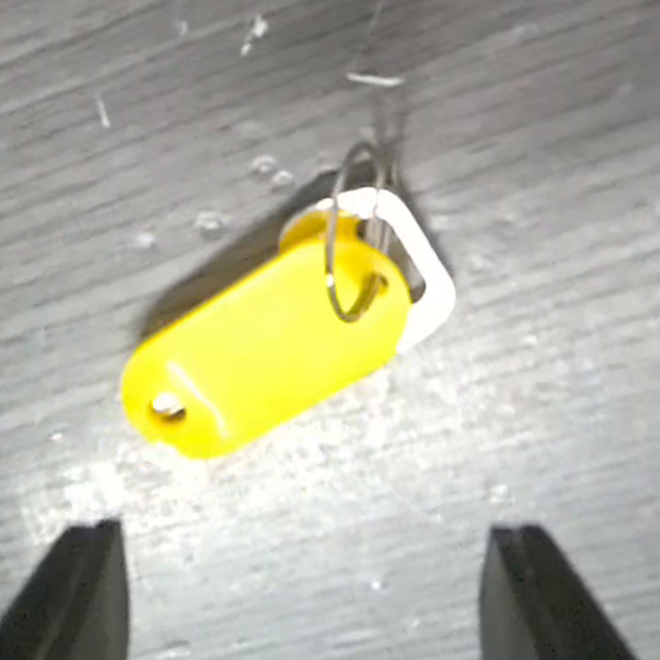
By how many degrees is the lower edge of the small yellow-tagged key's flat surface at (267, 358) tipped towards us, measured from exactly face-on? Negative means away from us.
-34
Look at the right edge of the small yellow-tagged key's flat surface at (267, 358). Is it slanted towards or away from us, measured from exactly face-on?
towards
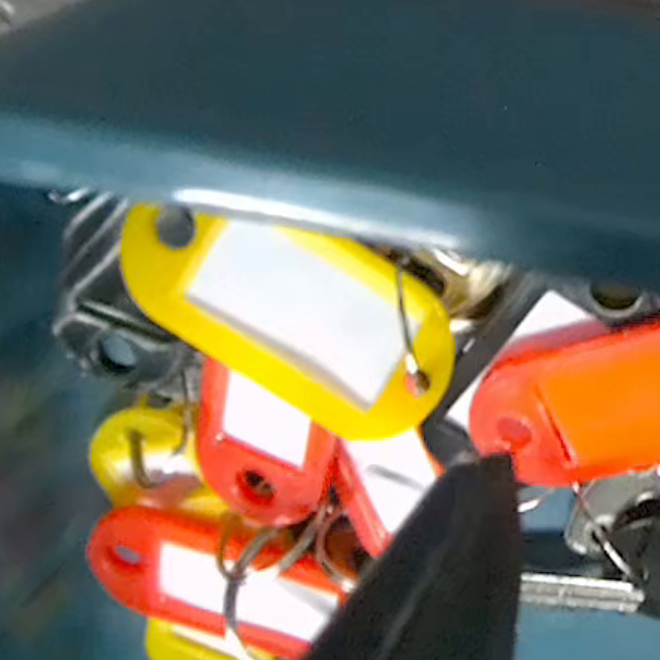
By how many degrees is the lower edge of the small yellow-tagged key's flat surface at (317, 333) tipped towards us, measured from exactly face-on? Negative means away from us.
-38
